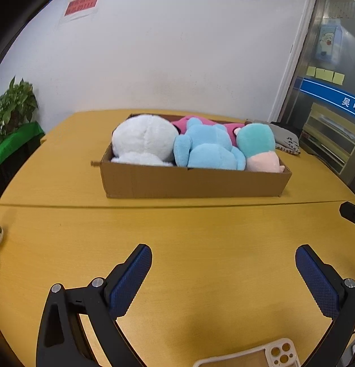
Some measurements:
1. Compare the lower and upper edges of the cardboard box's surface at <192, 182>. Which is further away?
Lower
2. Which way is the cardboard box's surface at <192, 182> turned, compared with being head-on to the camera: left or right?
Right
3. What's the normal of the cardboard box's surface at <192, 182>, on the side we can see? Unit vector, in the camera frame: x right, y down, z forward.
x=0.10, y=0.65, z=-0.75
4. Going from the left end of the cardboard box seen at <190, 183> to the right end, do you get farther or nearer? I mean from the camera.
Farther
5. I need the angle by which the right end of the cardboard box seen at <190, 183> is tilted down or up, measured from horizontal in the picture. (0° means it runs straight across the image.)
1 degree down
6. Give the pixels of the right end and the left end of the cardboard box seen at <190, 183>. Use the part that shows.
<291, 187> and <90, 182>
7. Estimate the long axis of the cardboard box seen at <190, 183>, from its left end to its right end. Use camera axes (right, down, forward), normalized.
x=0.99, y=0.02, z=0.15
